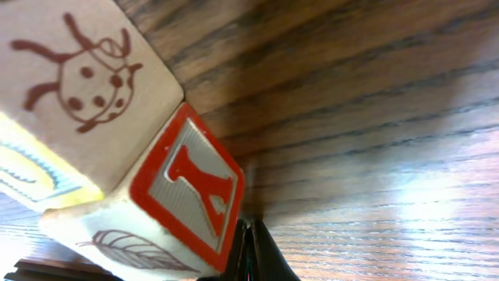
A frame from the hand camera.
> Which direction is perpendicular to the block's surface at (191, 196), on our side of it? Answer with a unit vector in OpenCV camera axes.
x=0.86, y=-0.27, z=-0.43
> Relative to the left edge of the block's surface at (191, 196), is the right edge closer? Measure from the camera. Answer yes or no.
no
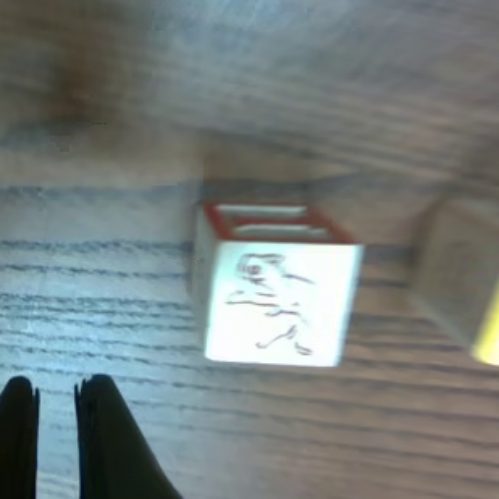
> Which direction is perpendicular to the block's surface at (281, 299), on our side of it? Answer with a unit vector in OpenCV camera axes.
x=0.21, y=0.34, z=-0.92
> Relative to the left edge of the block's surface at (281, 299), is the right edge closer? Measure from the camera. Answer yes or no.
no
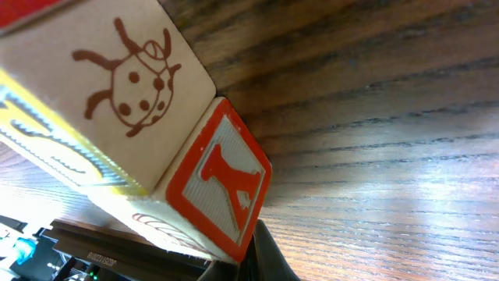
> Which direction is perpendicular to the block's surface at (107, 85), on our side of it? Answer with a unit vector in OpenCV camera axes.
x=0.80, y=-0.05, z=-0.60
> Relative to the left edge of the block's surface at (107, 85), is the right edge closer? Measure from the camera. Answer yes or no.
no
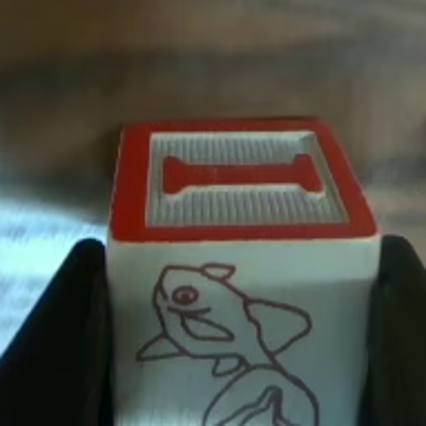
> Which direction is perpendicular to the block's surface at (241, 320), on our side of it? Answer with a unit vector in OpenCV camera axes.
x=0.04, y=0.48, z=-0.88
